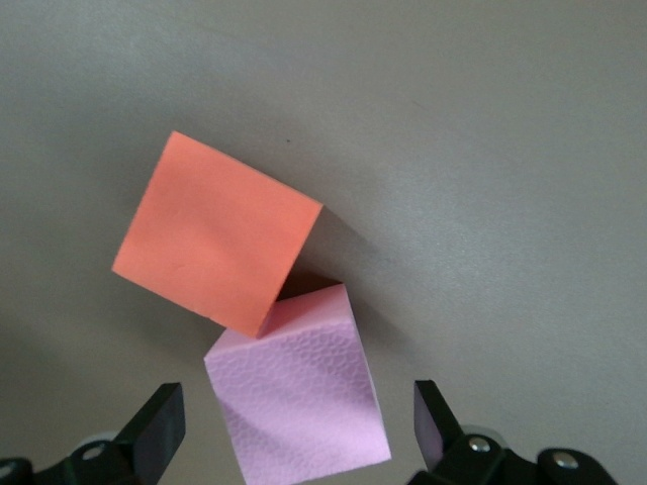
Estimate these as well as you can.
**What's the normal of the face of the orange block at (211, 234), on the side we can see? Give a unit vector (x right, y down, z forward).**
(-0.04, 0.09, -1.00)

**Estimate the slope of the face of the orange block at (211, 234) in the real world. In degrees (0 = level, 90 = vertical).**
0°

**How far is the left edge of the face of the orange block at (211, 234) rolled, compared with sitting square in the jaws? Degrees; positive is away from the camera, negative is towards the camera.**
3

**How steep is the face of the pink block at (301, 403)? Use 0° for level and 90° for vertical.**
1°

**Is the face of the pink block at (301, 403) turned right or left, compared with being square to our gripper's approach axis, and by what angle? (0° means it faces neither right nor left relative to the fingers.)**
left by 3°

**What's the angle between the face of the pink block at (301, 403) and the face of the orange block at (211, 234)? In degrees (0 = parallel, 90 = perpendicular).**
1°

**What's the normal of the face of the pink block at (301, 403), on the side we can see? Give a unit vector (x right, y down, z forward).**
(-0.04, 0.07, -1.00)

